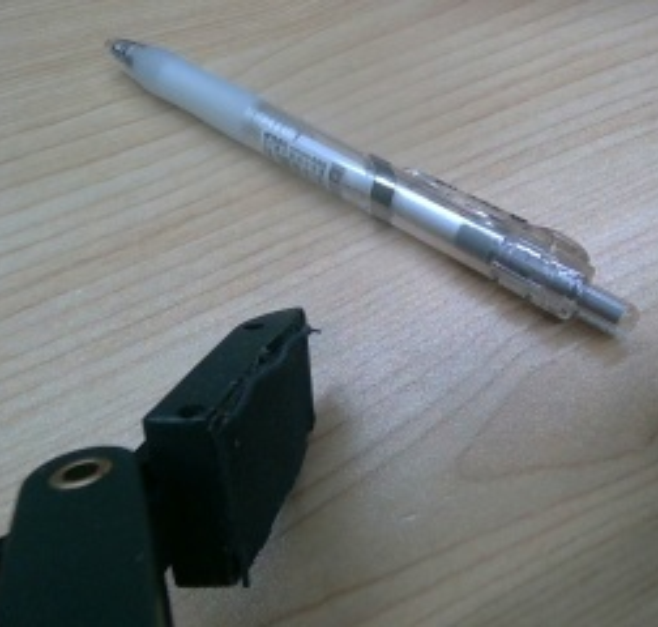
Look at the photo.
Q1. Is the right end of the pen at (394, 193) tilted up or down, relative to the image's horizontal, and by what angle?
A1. down by 27°

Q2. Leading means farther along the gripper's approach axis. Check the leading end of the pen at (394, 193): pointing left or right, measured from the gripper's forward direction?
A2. left

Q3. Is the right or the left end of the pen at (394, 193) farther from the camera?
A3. left

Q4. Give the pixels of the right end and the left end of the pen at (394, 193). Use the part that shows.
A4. (637, 317) and (106, 48)

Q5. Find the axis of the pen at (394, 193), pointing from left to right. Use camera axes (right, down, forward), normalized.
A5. x=0.77, y=0.47, z=-0.44

